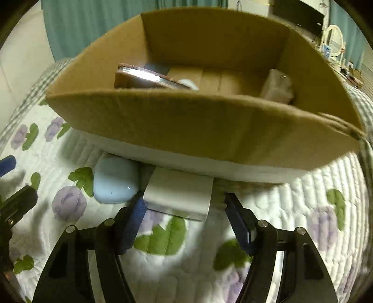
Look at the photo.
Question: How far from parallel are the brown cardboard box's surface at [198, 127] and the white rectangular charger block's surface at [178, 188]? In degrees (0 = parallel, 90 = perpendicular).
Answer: 78°

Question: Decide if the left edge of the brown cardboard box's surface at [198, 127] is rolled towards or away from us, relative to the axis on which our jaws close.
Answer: away

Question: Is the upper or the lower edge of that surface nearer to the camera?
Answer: the upper edge

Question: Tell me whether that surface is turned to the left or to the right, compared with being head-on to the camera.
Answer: left

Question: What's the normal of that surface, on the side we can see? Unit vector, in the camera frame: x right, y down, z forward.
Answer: (-0.22, 0.88, -0.43)

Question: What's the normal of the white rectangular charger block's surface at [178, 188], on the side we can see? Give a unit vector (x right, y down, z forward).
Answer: (0.01, -0.61, -0.79)

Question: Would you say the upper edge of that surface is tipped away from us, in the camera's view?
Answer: yes

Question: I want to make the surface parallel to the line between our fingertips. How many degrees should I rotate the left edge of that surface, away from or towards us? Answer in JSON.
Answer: {"turn": "none", "degrees": 0}

